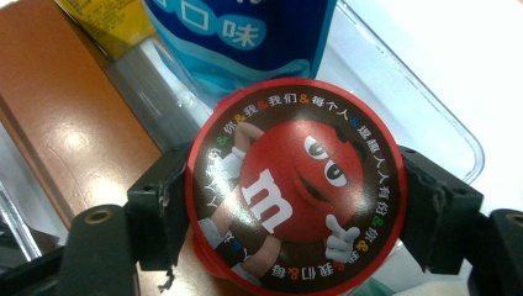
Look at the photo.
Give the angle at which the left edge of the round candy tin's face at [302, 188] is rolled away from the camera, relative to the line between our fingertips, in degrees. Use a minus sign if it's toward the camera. 1
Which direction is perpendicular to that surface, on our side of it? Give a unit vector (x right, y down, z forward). (0.00, -0.13, -0.99)
